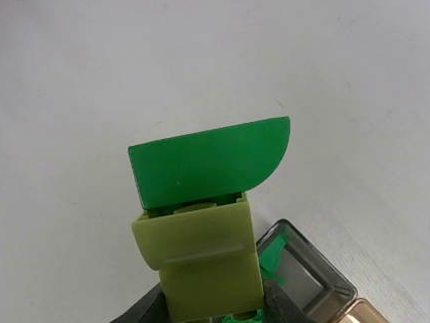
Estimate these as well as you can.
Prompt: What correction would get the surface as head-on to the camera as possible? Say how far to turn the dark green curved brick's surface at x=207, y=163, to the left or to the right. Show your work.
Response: Normal (right, down, forward): x=-0.03, y=0.08, z=-1.00
Result: turn it 3° right

